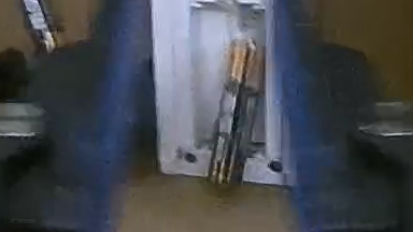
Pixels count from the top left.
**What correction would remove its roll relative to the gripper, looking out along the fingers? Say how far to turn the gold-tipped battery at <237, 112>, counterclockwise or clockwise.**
Turn it 9° counterclockwise

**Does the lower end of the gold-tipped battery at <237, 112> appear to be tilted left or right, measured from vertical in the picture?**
Left

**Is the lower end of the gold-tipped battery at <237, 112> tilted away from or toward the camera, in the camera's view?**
Away from the camera

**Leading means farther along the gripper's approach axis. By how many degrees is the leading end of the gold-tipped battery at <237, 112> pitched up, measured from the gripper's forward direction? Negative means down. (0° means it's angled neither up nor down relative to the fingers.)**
72

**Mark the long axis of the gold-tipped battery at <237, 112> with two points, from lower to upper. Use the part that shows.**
<223, 188> and <250, 36>

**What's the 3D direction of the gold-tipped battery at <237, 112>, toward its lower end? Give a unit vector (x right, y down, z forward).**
(-0.15, 0.92, 0.38)

